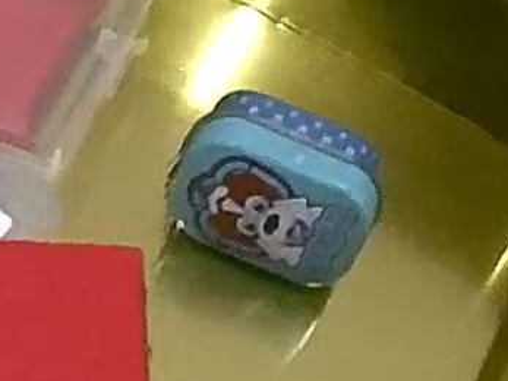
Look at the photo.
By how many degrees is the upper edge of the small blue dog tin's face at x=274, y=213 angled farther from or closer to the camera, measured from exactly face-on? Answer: 39° closer.
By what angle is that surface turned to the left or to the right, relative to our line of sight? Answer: 16° left.
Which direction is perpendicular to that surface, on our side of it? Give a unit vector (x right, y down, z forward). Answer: [-0.24, 0.59, -0.77]
